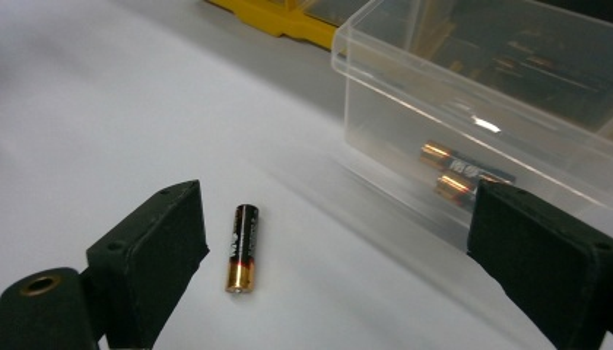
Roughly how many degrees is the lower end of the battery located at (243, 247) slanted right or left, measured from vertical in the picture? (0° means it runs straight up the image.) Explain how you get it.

Ends: lower (238, 292); upper (247, 204)
Result: 6° left.

